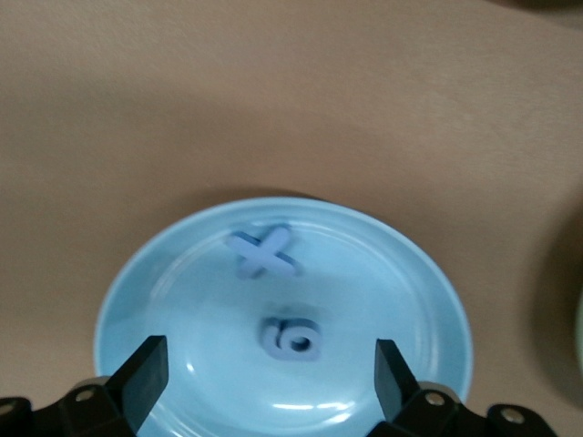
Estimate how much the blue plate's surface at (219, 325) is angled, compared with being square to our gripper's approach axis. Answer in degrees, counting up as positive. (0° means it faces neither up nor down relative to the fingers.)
-14
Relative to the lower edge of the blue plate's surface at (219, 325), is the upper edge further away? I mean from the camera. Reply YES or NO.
NO
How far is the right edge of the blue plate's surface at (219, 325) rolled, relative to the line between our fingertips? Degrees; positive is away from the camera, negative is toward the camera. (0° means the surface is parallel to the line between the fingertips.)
-1
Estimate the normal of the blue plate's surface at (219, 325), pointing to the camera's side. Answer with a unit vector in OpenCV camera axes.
[-0.01, 0.32, -0.95]
